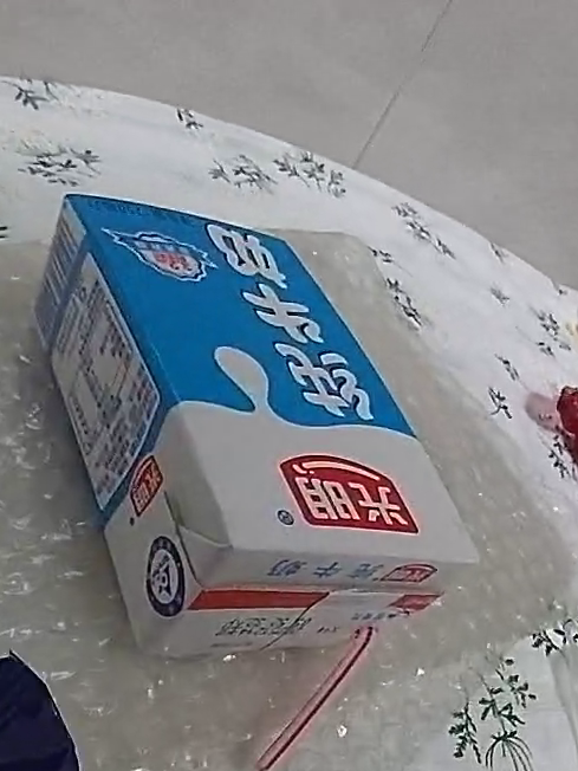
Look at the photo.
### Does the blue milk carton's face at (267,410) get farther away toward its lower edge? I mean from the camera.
no

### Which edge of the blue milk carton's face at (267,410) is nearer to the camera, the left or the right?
left

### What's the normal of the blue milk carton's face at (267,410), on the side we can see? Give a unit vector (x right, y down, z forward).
x=0.50, y=-0.69, z=-0.52

